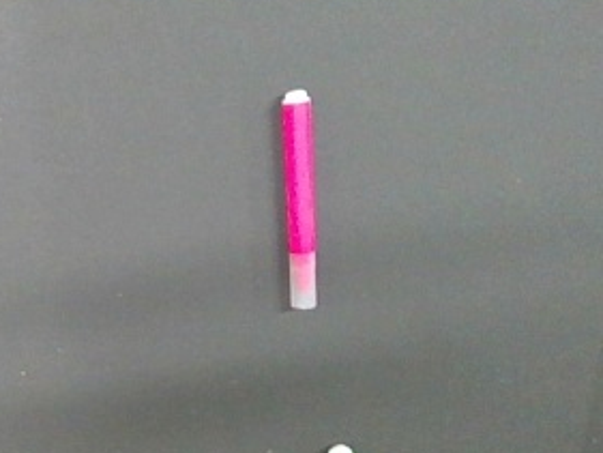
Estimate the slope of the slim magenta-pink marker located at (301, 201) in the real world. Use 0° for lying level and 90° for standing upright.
0 deg

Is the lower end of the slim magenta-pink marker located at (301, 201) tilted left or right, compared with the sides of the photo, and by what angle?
right by 3 deg

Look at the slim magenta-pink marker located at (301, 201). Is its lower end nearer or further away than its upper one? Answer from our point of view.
further away

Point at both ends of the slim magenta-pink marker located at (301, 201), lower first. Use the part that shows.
(306, 308) and (295, 90)

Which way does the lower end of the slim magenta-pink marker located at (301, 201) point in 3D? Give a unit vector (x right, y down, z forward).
x=0.08, y=0.98, z=0.19

